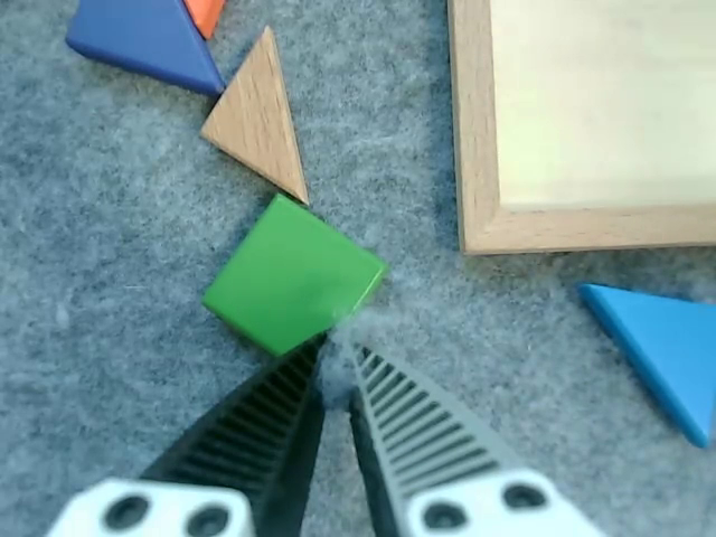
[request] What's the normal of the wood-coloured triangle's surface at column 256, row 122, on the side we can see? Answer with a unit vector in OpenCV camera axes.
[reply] [-0.05, -0.05, -1.00]
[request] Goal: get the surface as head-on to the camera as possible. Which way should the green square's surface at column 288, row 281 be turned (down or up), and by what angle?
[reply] turn it 5° down
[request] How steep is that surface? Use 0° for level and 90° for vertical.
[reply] 1°
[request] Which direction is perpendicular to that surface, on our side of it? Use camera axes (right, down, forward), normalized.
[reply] [-0.06, -0.10, -0.99]
